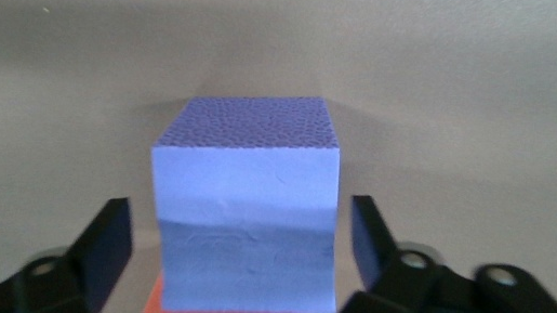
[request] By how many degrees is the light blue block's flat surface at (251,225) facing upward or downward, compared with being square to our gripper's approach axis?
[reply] 6 degrees downward.
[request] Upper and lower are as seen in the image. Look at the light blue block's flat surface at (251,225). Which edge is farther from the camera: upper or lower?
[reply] The lower edge.
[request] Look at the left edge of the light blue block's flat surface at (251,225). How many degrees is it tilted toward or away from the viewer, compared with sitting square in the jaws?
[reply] 3 degrees away from the viewer.
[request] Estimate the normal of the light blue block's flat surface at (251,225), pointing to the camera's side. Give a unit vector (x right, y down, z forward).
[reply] [-0.02, 0.44, -0.90]
